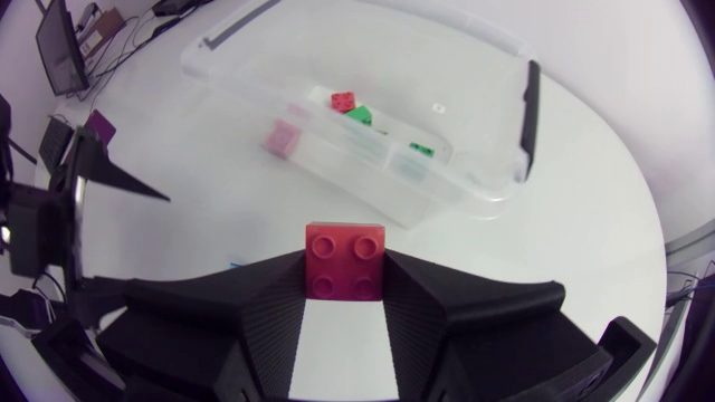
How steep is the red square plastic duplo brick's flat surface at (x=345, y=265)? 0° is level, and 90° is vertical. 20 degrees
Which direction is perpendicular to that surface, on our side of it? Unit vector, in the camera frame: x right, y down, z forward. (0.03, 0.01, -1.00)
